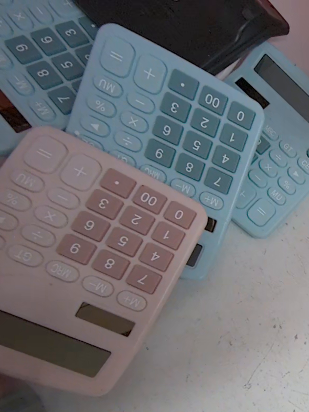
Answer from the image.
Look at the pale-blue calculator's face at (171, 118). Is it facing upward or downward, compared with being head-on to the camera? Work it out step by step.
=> Normal (right, down, forward): (-0.28, -0.08, -0.96)
Result: up
